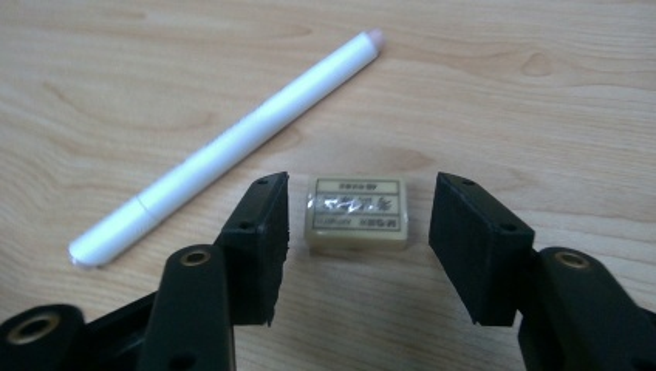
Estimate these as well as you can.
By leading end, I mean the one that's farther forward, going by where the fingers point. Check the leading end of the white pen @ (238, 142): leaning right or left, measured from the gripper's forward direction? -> Right.
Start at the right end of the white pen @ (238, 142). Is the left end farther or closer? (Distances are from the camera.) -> Closer.
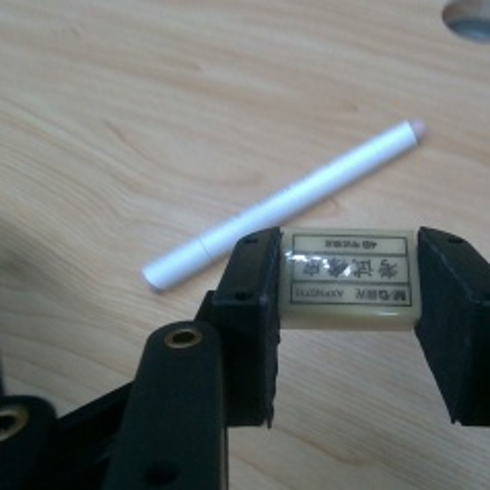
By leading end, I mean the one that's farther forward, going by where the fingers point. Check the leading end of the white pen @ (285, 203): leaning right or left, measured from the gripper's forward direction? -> Right.
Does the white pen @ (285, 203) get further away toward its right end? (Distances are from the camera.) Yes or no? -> Yes.
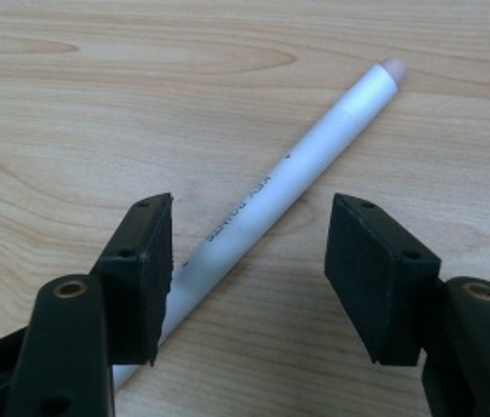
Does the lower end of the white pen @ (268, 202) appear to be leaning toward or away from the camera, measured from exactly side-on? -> Toward the camera.
